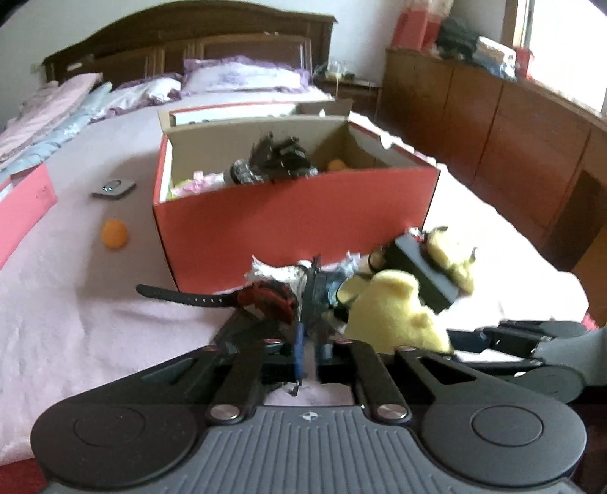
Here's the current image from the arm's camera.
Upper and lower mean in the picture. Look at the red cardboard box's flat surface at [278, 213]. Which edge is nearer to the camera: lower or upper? Upper
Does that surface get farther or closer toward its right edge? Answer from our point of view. Farther
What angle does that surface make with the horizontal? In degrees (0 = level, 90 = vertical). 87 degrees
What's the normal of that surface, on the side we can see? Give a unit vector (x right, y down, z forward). x=0.39, y=0.57, z=-0.73
